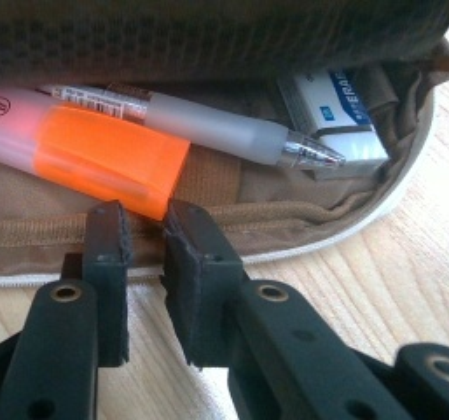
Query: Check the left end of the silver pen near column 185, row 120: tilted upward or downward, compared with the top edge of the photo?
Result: Up.
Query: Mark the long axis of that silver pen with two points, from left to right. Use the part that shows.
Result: column 41, row 80 and column 342, row 165
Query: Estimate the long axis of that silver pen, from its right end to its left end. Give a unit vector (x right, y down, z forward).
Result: [-0.94, -0.29, -0.18]
